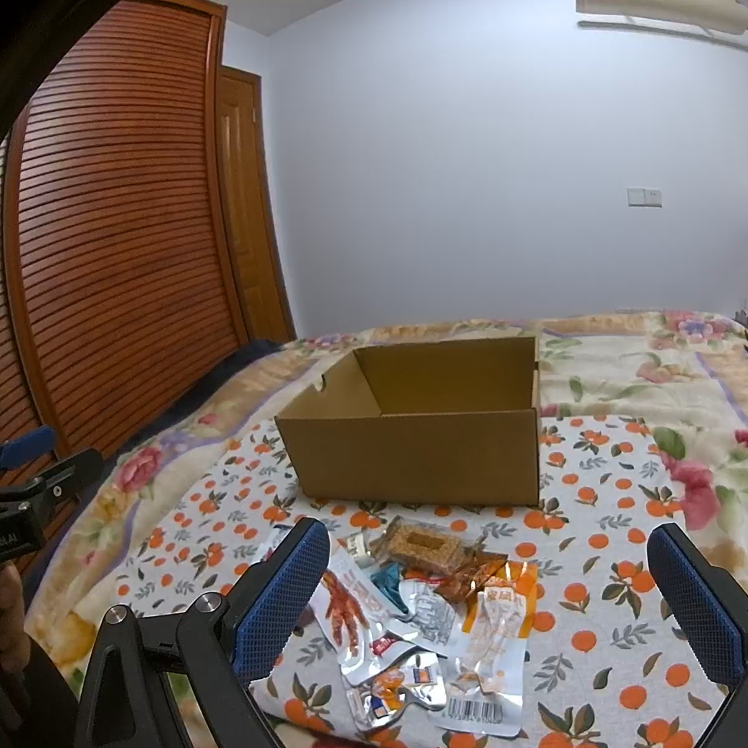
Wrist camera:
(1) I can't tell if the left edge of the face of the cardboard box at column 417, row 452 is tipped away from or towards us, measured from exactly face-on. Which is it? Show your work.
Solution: Normal (right, down, forward): [-0.36, 0.43, -0.83]
Result: away from us
